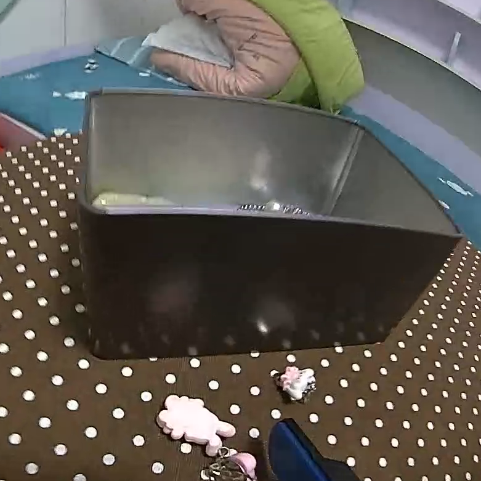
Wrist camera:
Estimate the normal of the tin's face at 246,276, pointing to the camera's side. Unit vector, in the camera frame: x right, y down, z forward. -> x=0.26, y=0.66, z=-0.70
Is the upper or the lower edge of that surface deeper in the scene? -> Lower
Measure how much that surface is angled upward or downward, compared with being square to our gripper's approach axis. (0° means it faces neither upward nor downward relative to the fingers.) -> 37° down
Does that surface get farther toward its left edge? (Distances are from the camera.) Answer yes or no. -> No
